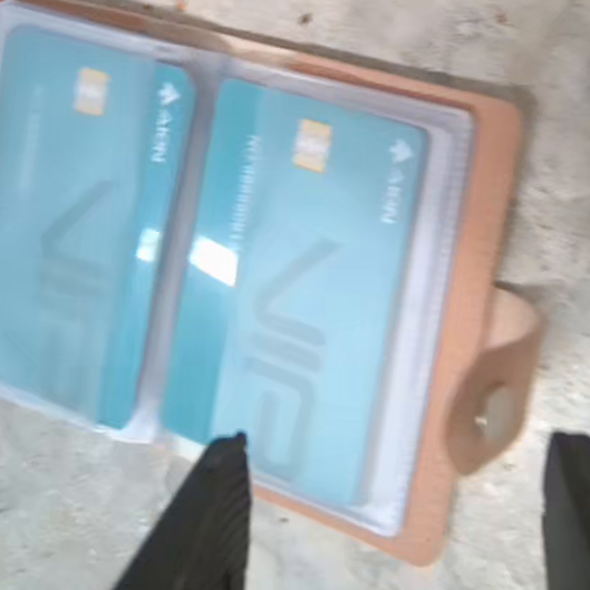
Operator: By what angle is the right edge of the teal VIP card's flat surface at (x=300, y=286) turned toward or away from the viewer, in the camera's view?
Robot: Toward by 21°
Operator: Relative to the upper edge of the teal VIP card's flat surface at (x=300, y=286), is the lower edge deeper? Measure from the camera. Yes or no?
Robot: Yes
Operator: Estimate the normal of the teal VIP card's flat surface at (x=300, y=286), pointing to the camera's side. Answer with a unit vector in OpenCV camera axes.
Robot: (-0.35, 0.26, -0.90)
